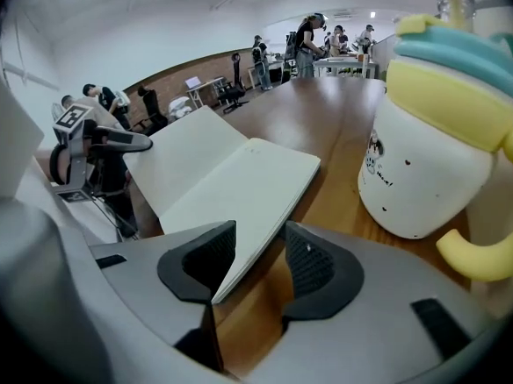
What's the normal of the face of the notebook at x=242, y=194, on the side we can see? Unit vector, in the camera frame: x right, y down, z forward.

[-0.26, -0.53, -0.81]

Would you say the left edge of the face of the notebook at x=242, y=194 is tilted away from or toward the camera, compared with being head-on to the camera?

away

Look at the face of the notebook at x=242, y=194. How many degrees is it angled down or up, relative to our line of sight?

33 deg up

